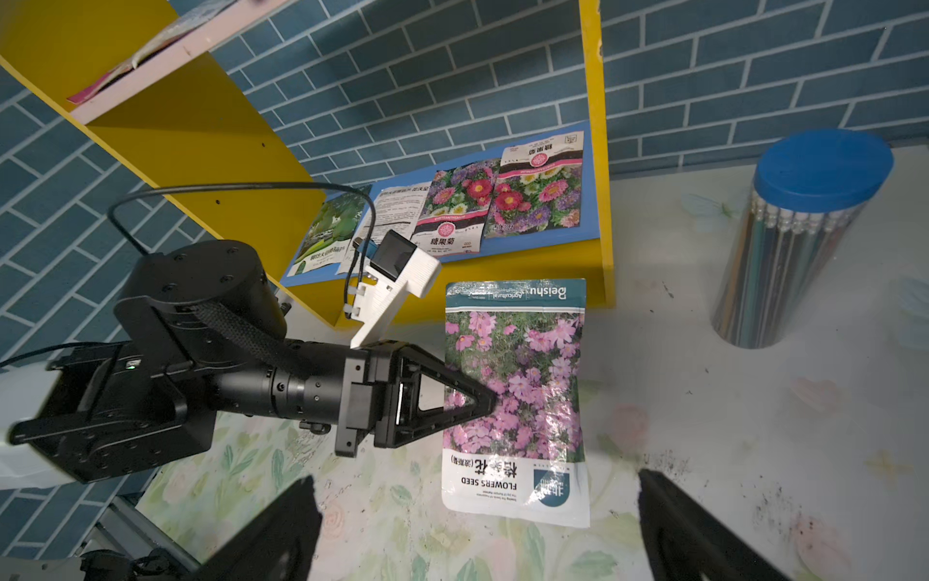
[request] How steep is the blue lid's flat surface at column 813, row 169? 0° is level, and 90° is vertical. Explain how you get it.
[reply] Normal (right, down, forward): (-0.36, -0.50, -0.79)
Up: (-0.38, -0.58, -0.72)
Result: 6°
